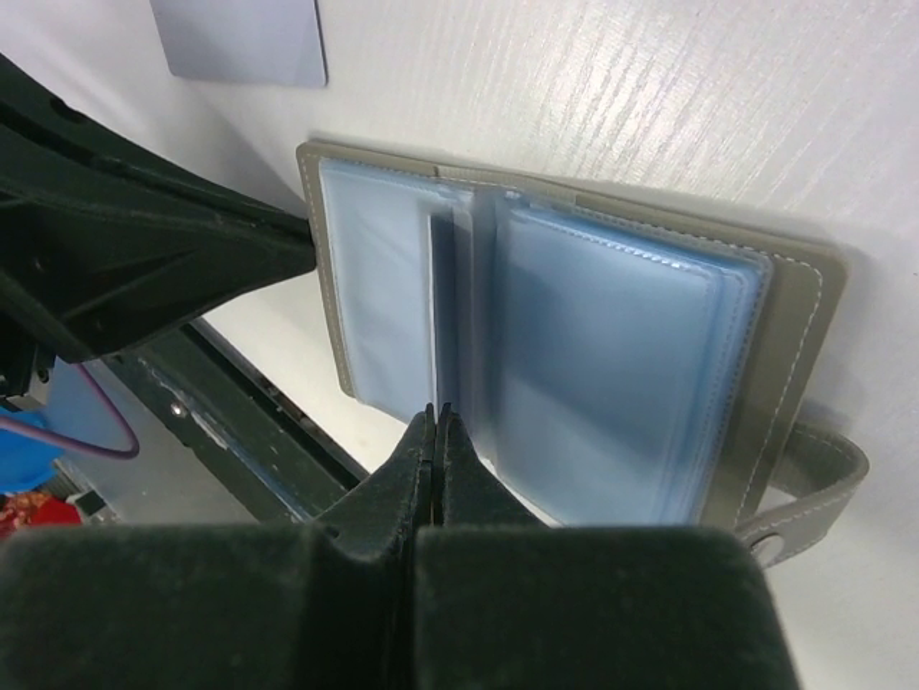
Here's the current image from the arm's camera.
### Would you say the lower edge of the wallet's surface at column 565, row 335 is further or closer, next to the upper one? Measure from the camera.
further

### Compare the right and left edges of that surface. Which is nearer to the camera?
the right edge

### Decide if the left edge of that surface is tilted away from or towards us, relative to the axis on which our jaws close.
away from us

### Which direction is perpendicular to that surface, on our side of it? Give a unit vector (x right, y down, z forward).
x=-0.64, y=0.41, z=-0.65

